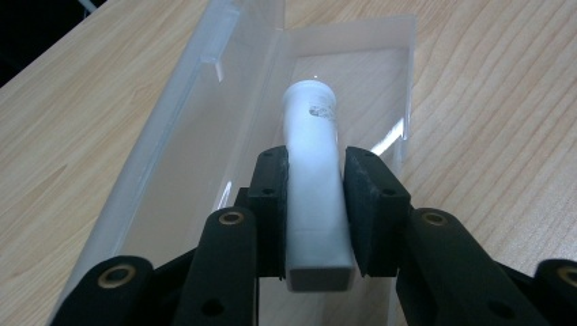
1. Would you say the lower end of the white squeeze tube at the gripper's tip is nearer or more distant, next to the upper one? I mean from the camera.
nearer
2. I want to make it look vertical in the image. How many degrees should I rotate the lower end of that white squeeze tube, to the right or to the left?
turn it 3° to the left
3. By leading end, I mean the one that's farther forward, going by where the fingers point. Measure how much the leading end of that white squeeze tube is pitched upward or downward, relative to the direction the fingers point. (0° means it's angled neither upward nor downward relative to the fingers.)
41° upward
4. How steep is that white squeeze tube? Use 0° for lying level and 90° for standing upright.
1°
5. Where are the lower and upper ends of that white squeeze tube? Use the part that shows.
(320, 291) and (308, 80)
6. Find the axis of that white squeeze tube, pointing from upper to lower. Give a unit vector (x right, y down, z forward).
[0.01, 0.86, -0.51]
